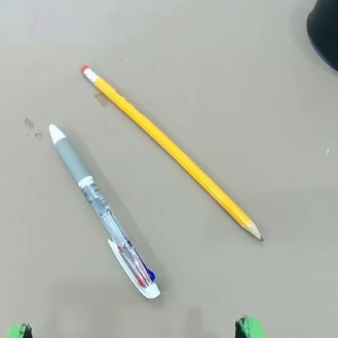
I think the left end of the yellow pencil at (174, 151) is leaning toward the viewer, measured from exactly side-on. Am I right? no
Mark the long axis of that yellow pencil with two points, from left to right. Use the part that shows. (81, 68) and (262, 239)
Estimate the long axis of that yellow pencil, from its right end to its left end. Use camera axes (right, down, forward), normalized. x=-0.70, y=-0.68, z=0.21
